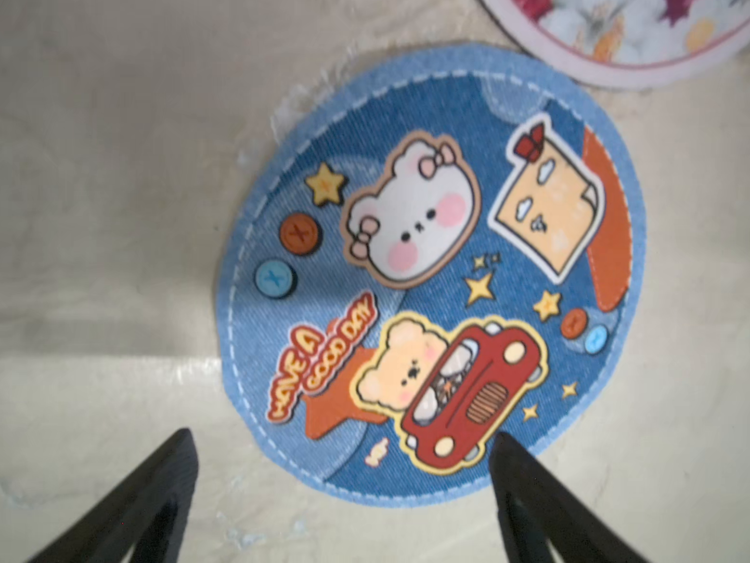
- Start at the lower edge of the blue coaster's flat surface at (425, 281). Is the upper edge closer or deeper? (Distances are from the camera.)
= Closer.
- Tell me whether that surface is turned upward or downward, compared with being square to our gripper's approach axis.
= Up.
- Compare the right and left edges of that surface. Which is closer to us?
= Left.
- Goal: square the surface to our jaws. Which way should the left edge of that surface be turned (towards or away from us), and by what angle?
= Turn it 11 degrees away from us.
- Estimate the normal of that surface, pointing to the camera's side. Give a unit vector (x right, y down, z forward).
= x=0.23, y=0.34, z=-0.91
